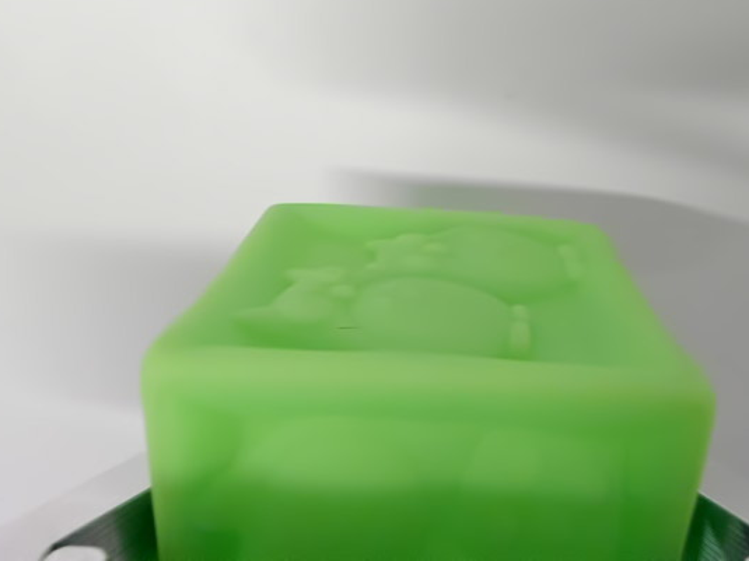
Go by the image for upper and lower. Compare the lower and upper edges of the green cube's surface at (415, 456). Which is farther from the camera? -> Lower
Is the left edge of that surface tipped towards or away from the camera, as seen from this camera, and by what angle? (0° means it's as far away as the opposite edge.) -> 2° away
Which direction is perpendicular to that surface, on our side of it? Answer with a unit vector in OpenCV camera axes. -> (-0.09, 0.45, -0.89)
